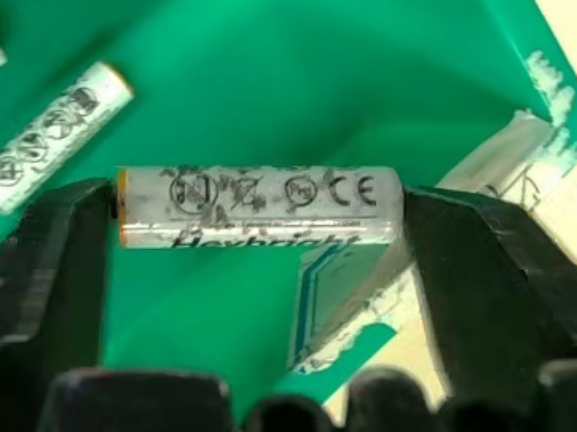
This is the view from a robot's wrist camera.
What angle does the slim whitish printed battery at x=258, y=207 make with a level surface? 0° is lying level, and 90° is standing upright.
11 degrees

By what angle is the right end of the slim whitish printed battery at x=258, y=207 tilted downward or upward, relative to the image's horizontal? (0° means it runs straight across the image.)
down by 1 degree

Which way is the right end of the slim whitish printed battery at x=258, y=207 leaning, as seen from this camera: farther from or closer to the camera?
farther

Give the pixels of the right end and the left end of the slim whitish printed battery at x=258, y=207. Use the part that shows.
x=402, y=208 and x=118, y=205

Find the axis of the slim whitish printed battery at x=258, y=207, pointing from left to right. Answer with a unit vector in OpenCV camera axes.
x=0.97, y=0.01, z=0.22

